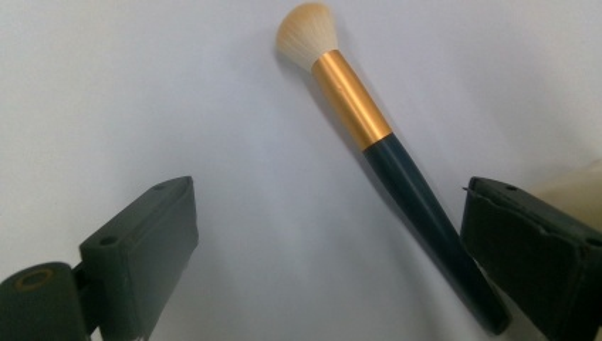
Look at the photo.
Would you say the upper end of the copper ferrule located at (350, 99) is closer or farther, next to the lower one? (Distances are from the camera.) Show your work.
Ends: upper (322, 55); lower (377, 141)
Axis, lower to upper (right, down, forward): (-0.52, -0.85, 0.08)
Result: farther

